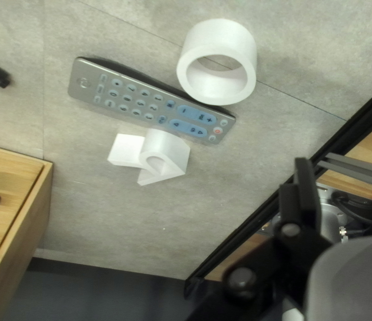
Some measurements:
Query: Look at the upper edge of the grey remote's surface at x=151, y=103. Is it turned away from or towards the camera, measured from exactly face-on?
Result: Towards.
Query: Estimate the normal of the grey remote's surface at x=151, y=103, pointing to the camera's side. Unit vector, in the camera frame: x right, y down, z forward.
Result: (-0.08, 0.78, -0.62)
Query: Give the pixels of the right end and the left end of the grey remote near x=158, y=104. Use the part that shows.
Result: x=231, y=132 and x=70, y=71
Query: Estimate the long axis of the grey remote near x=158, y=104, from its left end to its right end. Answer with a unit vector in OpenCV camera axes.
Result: (0.92, 0.30, 0.24)
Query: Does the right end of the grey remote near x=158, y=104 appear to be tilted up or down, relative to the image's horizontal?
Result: Down.
